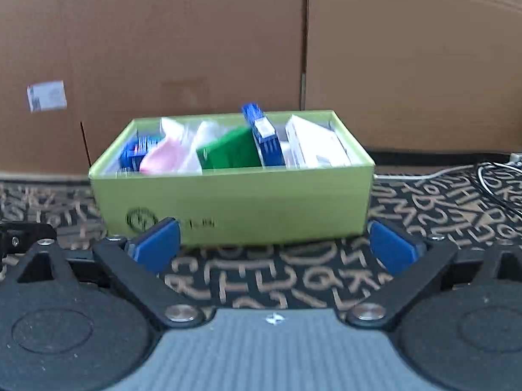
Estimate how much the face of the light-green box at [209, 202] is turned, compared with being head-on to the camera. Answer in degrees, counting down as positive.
34
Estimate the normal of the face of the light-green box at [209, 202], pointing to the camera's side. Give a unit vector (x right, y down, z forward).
x=0.06, y=0.54, z=-0.84
